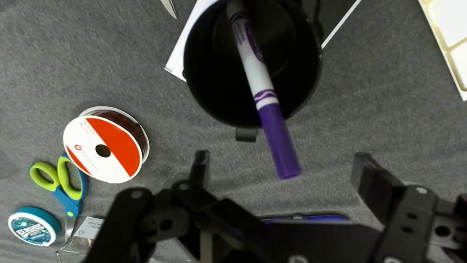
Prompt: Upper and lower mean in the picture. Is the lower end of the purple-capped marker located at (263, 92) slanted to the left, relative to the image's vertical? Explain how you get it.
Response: Ends: lower (292, 177); upper (231, 0)
Result: No

